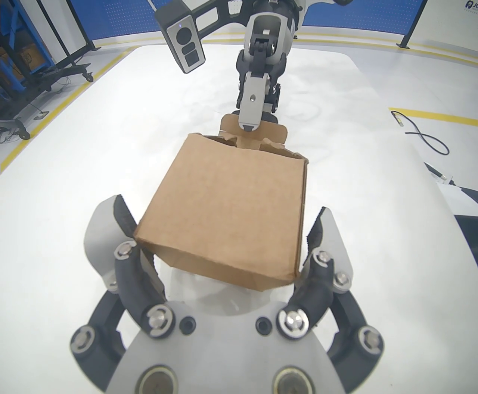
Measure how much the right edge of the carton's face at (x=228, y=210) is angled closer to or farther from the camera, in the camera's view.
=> farther by 1°
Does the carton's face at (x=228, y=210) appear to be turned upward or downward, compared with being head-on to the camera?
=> up
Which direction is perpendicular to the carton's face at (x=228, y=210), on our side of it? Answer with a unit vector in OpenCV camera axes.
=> (0.07, -0.53, -0.85)
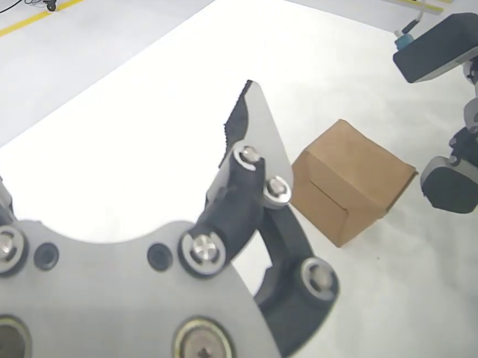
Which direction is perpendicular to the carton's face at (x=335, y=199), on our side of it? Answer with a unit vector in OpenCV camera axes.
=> (-0.63, 0.50, -0.60)
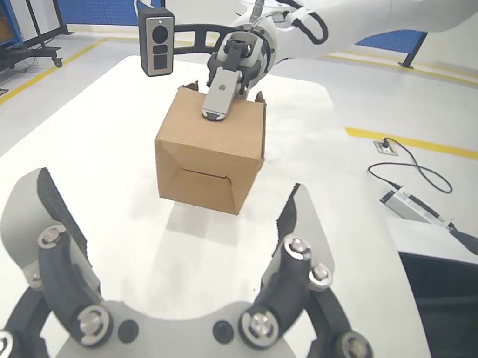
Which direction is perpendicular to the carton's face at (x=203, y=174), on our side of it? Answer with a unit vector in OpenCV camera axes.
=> (-0.08, 0.74, -0.67)
